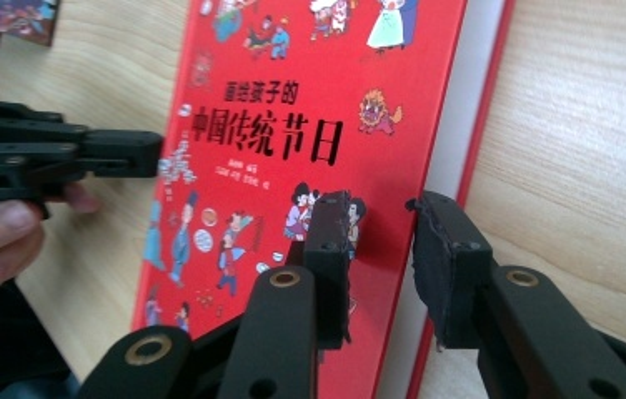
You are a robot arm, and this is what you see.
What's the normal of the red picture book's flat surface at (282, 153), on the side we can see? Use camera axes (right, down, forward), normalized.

(-0.61, -0.07, -0.79)

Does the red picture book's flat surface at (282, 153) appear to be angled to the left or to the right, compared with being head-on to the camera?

To the left.

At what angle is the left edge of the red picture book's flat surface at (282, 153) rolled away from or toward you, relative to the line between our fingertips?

Away from me by 32°.

